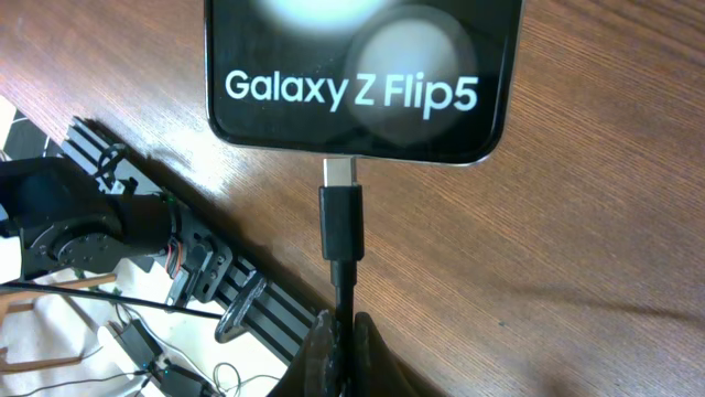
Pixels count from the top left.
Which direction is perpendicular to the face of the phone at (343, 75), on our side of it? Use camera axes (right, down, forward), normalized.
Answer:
[-0.26, 0.23, -0.94]
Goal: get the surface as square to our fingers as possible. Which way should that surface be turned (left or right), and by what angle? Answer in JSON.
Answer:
{"turn": "right", "degrees": 15}
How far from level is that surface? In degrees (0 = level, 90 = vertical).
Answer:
14 deg
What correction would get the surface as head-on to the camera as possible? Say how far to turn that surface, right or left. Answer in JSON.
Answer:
{"turn": "right", "degrees": 17}
